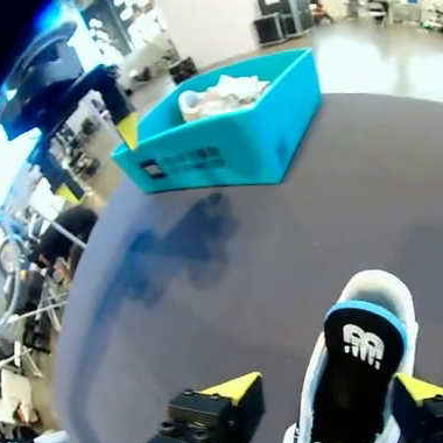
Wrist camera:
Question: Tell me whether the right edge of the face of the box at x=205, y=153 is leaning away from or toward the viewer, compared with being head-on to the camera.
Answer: Toward the viewer

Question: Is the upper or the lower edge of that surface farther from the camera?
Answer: The lower edge

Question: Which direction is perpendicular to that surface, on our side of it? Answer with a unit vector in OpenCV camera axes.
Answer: (-0.37, 0.82, -0.43)

